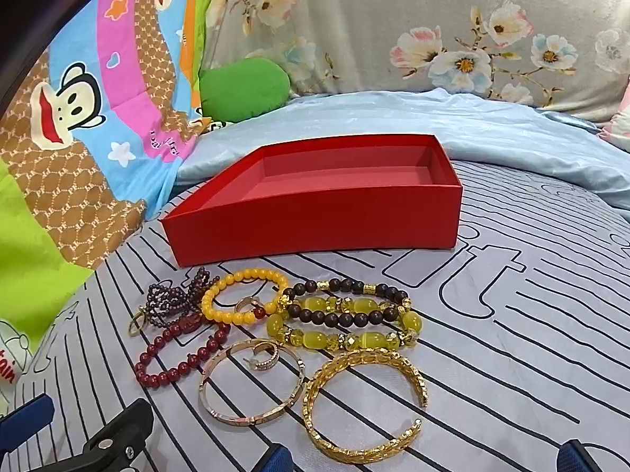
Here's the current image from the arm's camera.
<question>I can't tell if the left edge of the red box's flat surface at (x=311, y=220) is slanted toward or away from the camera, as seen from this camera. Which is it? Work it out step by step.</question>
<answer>Normal (right, down, forward): (-0.19, 0.50, -0.85)
Result: away from the camera</answer>
